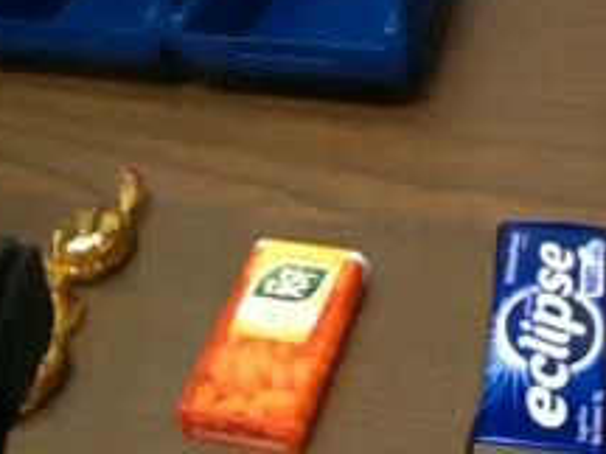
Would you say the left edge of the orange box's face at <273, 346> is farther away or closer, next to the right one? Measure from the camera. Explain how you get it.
Normal (right, down, forward): [-0.15, -0.68, -0.72]
Result: Farther away.
